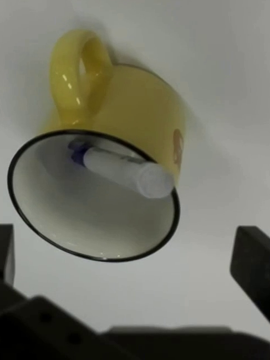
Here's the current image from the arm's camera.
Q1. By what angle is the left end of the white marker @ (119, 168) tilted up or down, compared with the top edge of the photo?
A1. up by 22 degrees

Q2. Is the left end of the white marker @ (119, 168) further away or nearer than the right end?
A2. further away

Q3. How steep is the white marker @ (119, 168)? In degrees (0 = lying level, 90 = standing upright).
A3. 45 degrees

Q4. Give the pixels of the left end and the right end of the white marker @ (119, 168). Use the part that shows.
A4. (67, 148) and (172, 190)

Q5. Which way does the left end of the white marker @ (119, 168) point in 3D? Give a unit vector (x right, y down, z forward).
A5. (-0.39, -0.17, 0.90)

